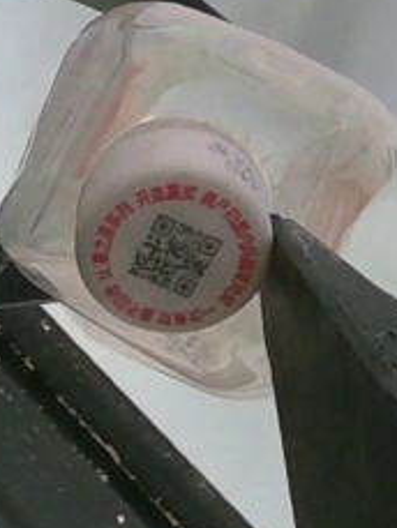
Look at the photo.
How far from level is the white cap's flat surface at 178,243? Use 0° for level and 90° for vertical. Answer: 28°
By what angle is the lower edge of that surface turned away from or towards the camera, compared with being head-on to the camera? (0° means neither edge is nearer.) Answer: Away from the camera by 20°
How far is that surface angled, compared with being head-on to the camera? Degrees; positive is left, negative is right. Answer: -1
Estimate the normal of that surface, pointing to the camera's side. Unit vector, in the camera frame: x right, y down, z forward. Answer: (0.04, 0.37, -0.93)
